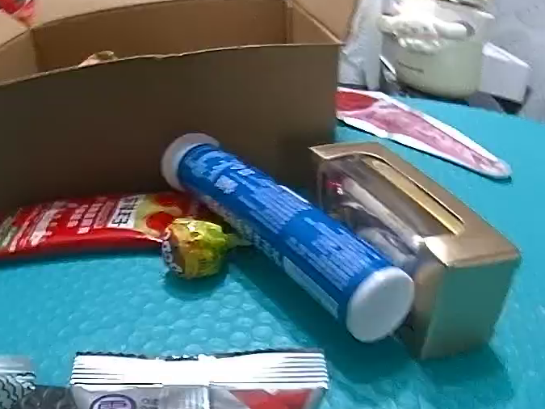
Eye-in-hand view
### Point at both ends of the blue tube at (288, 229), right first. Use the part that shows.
(399, 324) and (170, 144)

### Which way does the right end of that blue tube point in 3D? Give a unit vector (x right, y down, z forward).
(0.54, 0.41, -0.74)

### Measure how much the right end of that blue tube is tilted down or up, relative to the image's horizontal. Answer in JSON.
{"direction": "down", "degrees": 38}

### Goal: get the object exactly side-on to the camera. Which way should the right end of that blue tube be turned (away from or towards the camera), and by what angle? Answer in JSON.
{"turn": "away", "degrees": 49}

